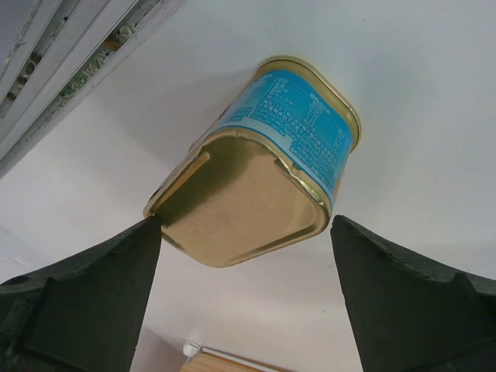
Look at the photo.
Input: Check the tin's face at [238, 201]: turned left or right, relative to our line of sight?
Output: Left.
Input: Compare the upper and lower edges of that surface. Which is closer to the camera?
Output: The upper edge.
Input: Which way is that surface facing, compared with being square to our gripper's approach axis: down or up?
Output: Up.
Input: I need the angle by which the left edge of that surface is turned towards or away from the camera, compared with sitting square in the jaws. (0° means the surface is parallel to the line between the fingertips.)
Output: 20 degrees away from the camera.
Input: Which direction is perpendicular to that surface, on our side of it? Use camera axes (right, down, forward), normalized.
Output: x=-0.34, y=0.64, z=-0.69
